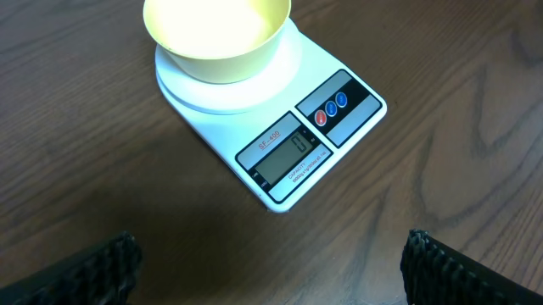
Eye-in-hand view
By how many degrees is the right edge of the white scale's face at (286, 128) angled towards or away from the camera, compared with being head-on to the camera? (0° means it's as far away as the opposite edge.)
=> away from the camera by 8 degrees
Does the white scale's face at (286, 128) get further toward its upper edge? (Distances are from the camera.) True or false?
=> true
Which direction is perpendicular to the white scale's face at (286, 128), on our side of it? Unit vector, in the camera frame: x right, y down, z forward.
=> (0.08, -0.35, -0.93)
